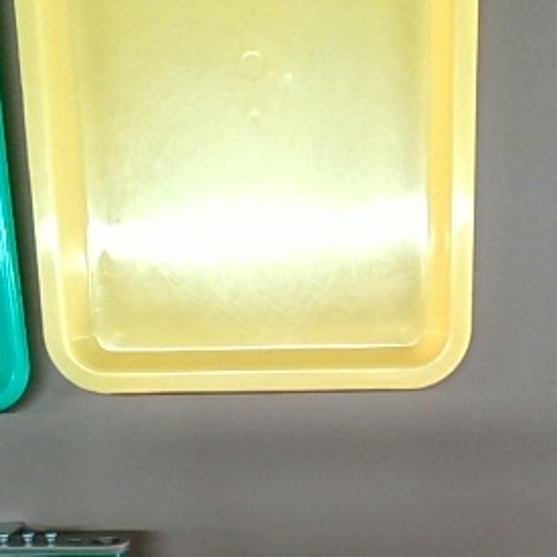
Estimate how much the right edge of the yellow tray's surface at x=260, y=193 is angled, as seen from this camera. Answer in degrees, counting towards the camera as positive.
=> 4
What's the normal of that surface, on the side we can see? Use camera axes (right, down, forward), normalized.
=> x=-0.05, y=-0.04, z=-1.00
